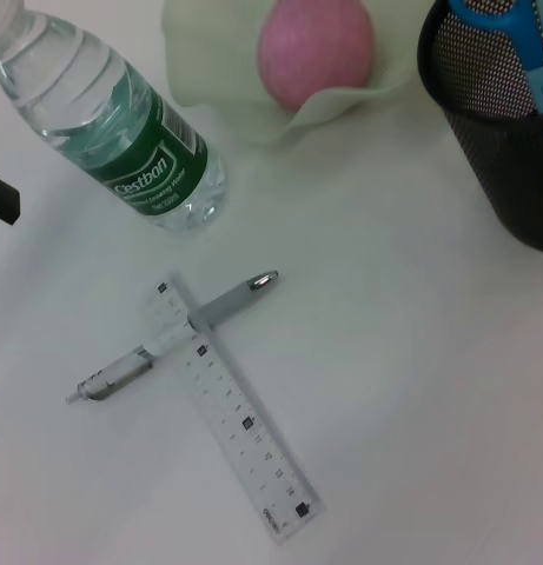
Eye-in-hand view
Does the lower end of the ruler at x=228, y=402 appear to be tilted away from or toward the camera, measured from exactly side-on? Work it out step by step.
Ends: lower x=299, y=531; upper x=161, y=281
Axis, upper to lower (right, down, forward): [0.46, 0.65, -0.61]
Result: toward
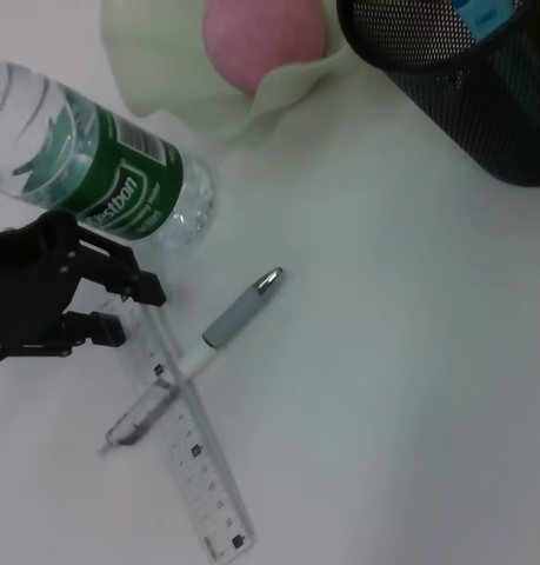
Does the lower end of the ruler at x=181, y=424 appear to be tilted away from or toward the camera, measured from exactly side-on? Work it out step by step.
Ends: lower x=236, y=558; upper x=126, y=295
Axis, upper to lower (right, down, forward): [0.40, 0.70, -0.59]
Result: toward
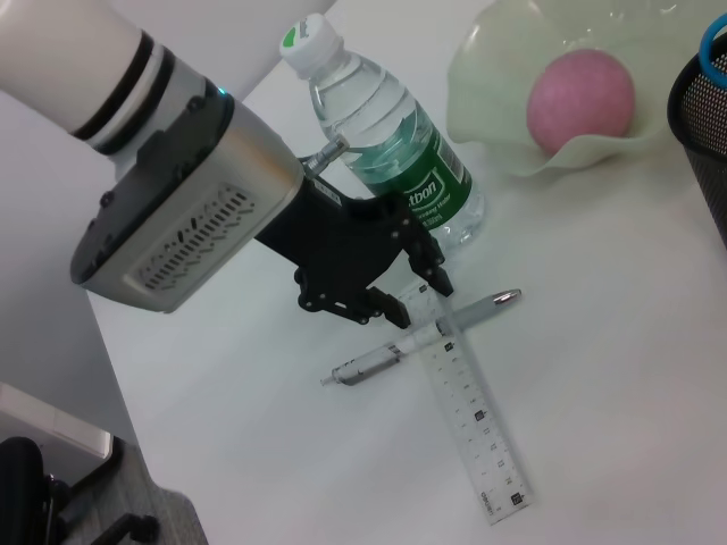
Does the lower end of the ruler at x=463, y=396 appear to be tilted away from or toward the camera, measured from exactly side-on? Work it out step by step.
Ends: lower x=507, y=518; upper x=422, y=283
Axis, upper to lower (right, down, forward): [0.18, 0.65, -0.74]
Result: toward
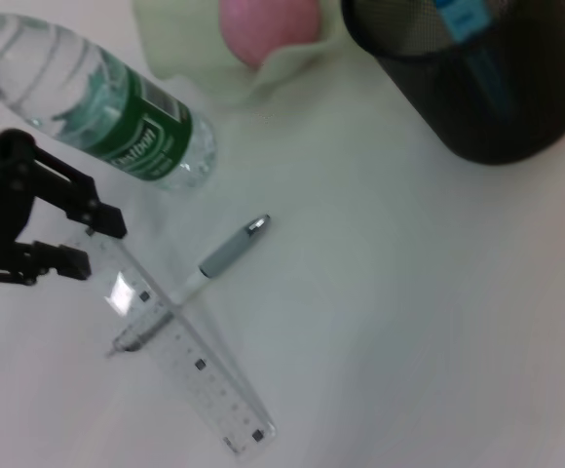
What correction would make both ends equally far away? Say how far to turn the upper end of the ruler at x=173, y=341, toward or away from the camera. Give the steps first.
Ends: upper x=83, y=231; lower x=261, y=450
Axis, lower to upper (right, down, forward): [-0.60, -0.51, 0.62]
Result: turn it toward the camera by 40°
